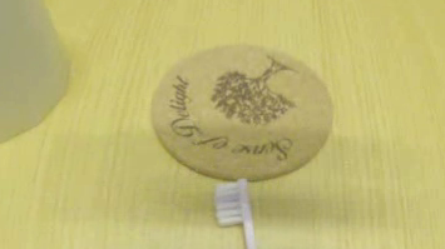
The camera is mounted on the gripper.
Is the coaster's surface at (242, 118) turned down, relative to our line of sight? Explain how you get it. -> Normal (right, down, forward): (0.05, -0.59, -0.80)
Result: no
